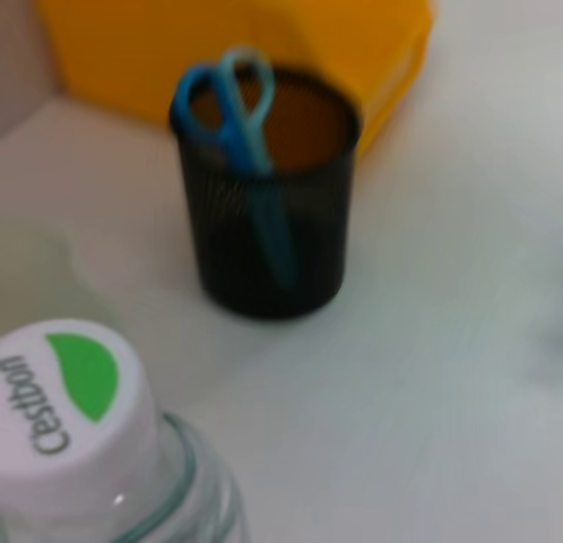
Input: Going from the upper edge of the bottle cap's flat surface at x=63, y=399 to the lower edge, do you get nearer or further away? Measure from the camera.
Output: Nearer.
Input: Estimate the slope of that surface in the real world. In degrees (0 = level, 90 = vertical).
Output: 2°.
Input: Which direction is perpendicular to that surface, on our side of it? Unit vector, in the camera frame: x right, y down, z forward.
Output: (-0.01, -0.67, -0.75)
